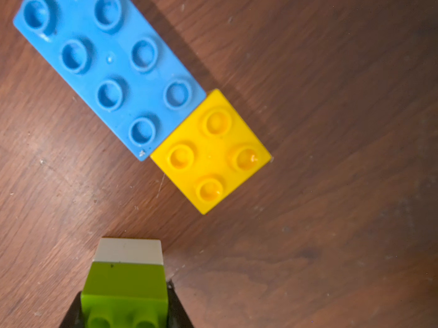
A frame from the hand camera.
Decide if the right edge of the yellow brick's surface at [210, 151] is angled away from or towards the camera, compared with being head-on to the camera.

Away.

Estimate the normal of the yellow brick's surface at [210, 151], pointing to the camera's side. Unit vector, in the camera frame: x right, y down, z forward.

(0.32, 0.16, -0.93)

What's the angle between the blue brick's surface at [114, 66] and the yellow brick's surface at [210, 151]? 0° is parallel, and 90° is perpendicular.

1°.

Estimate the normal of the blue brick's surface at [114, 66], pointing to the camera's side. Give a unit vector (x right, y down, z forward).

(0.30, 0.18, -0.94)

